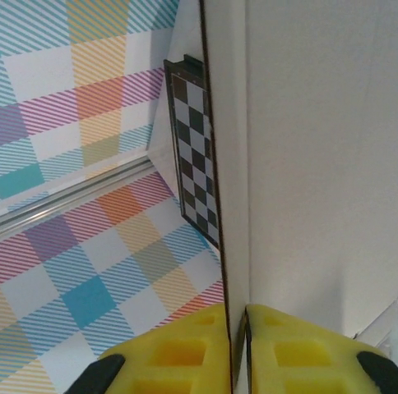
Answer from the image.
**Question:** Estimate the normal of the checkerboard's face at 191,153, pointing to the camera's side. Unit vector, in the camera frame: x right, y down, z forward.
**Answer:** (-0.79, 0.43, -0.44)

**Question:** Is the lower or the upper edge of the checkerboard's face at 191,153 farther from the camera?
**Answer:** the lower edge

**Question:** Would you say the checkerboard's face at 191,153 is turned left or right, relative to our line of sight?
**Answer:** left

